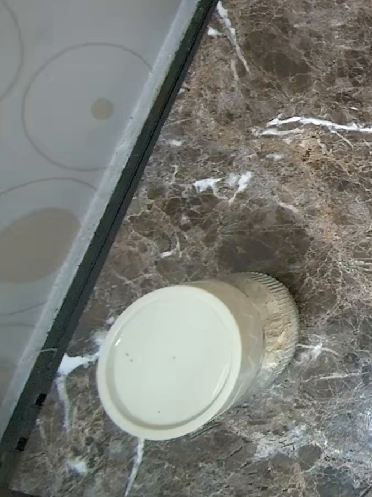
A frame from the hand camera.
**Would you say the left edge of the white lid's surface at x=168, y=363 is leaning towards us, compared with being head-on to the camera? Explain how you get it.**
Normal (right, down, forward): [-0.61, 0.02, -0.79]
Result: no

